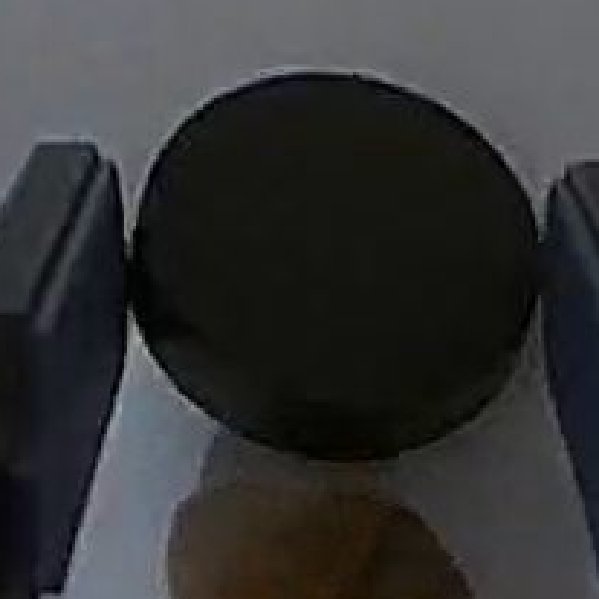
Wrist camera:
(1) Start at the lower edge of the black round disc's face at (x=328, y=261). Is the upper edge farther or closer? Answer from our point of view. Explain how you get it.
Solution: Normal (right, down, forward): (-0.05, -0.51, -0.86)
Result: Farther.
